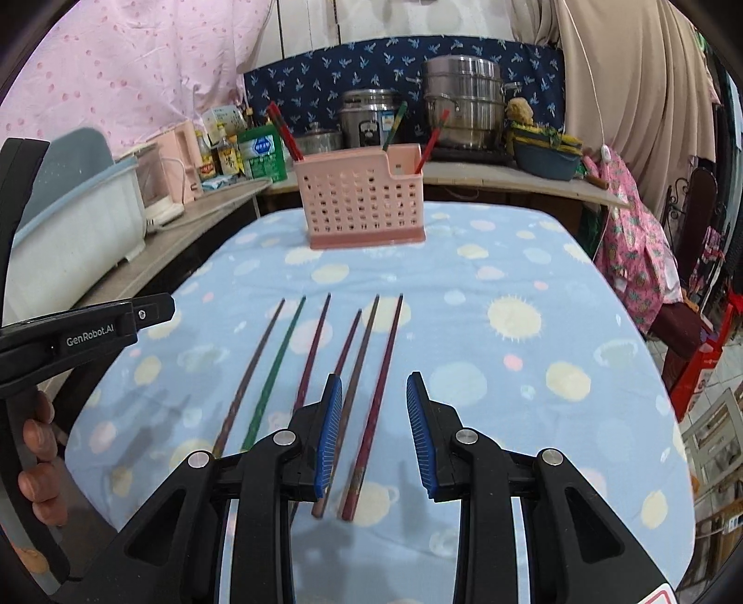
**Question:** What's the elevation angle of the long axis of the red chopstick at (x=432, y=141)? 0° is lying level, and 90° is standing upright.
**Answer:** 56°.

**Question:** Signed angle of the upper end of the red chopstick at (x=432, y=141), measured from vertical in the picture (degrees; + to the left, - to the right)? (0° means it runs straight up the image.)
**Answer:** -26

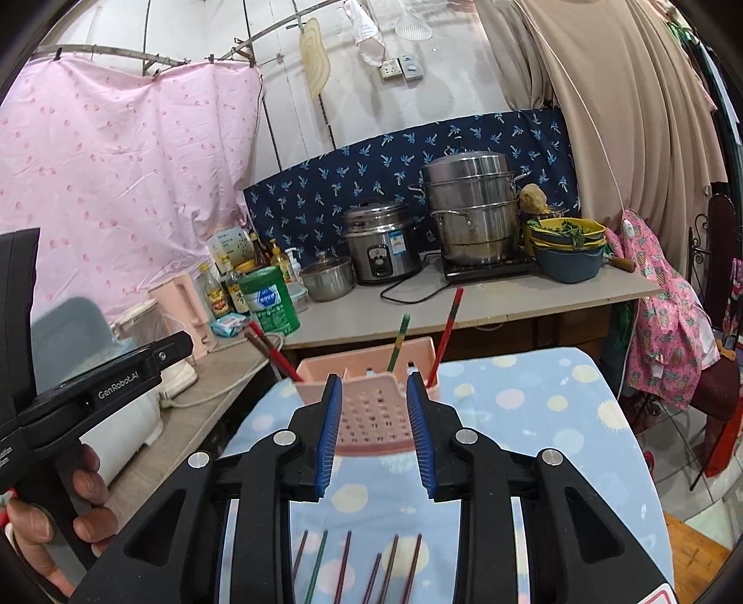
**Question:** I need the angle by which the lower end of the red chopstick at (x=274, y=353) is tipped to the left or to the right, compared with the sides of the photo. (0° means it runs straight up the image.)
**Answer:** 38° right.

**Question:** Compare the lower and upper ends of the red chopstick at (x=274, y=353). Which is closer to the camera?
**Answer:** Upper.

